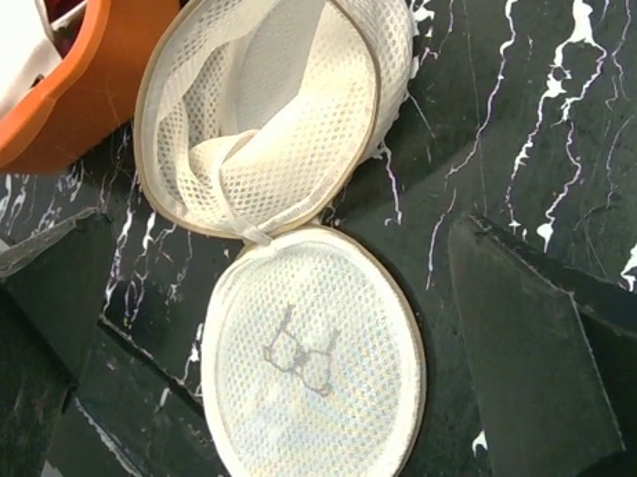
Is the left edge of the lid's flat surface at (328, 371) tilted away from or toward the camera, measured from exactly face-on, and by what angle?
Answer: 40 degrees away
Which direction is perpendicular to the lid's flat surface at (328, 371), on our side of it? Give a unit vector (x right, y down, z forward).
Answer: [-0.66, -0.12, -0.74]
